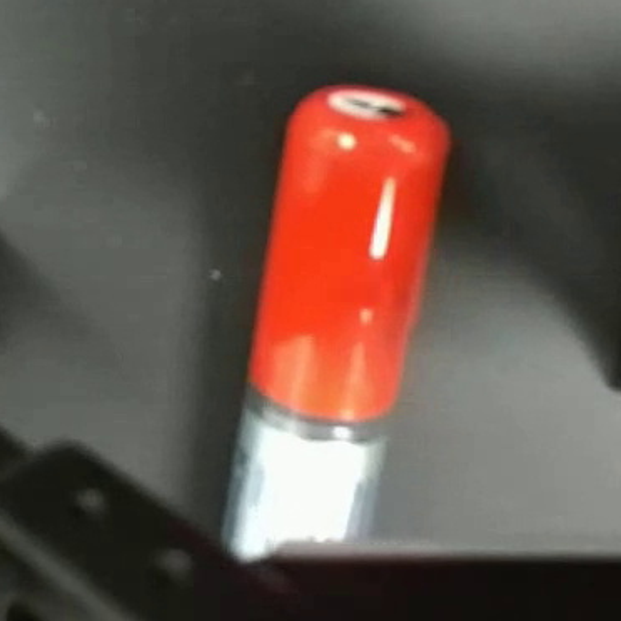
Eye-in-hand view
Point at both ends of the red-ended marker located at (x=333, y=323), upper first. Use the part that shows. (x=373, y=89) and (x=290, y=569)
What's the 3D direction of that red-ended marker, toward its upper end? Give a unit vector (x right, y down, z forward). x=0.16, y=-0.92, z=-0.36
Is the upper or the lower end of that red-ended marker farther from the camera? lower
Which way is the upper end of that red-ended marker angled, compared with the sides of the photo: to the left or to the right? right
